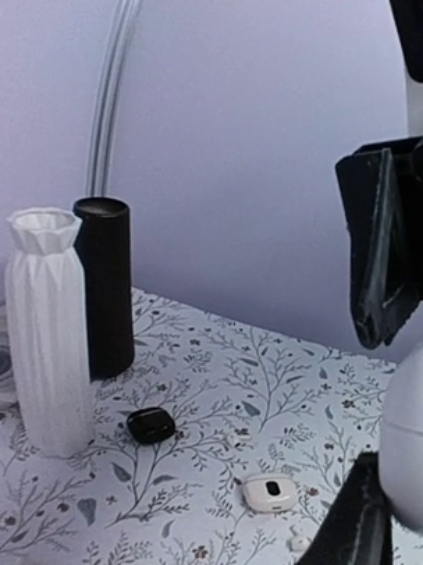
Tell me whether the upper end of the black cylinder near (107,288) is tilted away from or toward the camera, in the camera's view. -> Toward.
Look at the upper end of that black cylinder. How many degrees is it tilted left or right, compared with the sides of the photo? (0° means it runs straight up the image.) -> 3 degrees left.
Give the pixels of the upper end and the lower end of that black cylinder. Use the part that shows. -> (106,198) and (116,377)
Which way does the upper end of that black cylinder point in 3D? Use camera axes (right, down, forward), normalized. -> x=0.04, y=-0.92, z=-0.39
